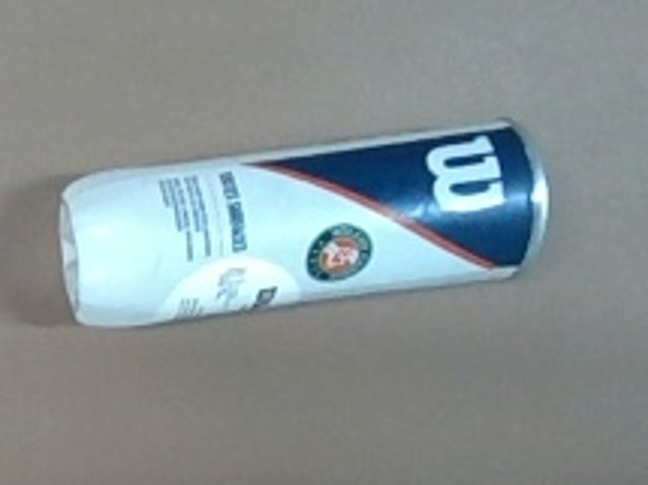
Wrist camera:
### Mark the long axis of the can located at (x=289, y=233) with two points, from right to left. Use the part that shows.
(x=547, y=196) and (x=61, y=266)

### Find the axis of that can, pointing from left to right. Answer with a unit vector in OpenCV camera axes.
[0.94, -0.12, 0.32]

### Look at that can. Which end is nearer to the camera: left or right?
The left end

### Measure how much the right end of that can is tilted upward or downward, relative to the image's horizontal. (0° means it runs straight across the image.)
Upward by 8°

